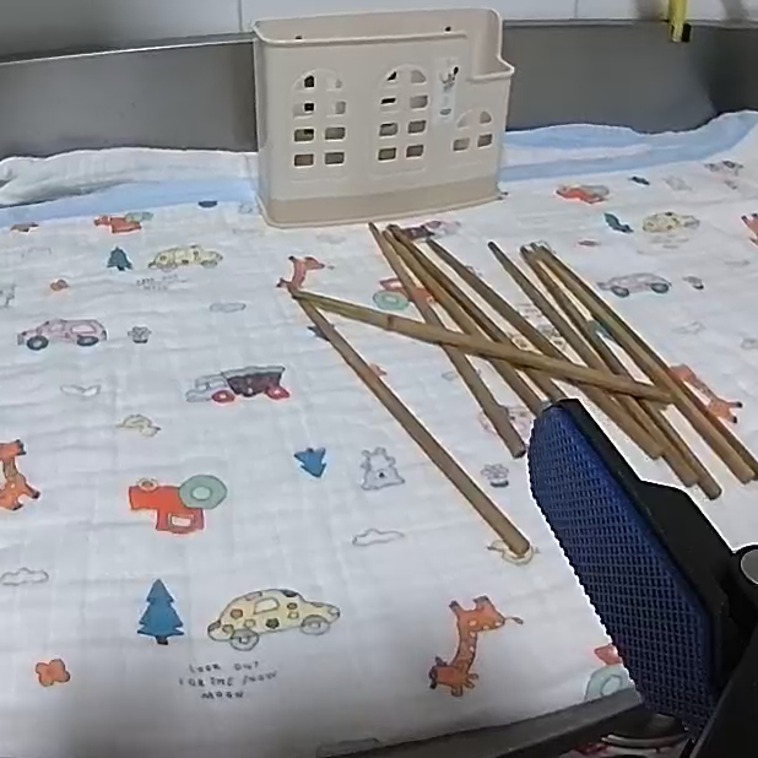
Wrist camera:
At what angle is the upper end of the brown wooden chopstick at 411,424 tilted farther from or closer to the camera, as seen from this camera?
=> 36° farther
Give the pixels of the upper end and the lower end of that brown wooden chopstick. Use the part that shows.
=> 293,291 and 528,554
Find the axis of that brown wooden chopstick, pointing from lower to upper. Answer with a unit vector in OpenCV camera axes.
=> (-0.53, -0.58, 0.62)
